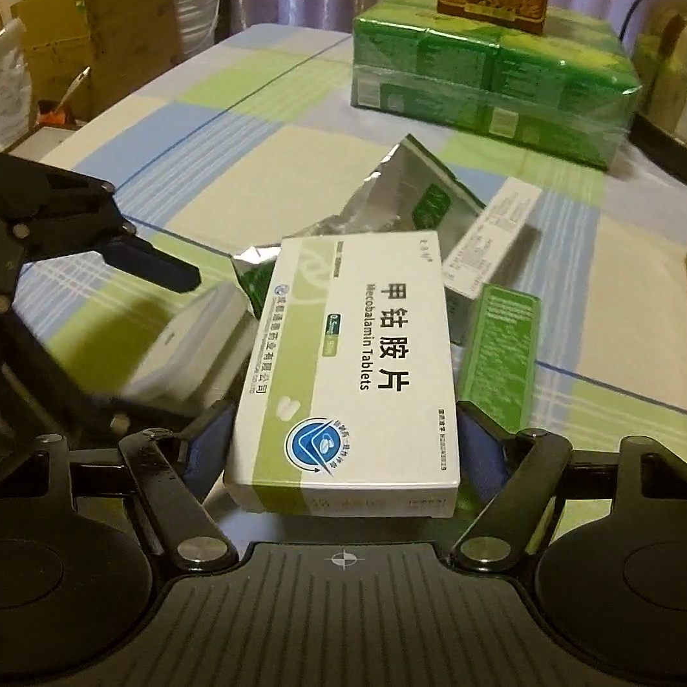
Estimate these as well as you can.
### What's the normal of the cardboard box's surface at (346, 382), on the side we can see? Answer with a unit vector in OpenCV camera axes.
(-0.07, -0.63, -0.78)

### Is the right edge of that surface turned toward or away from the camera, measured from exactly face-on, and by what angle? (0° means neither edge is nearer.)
toward by 5 degrees

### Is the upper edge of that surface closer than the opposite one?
no

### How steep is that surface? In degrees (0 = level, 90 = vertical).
6 degrees

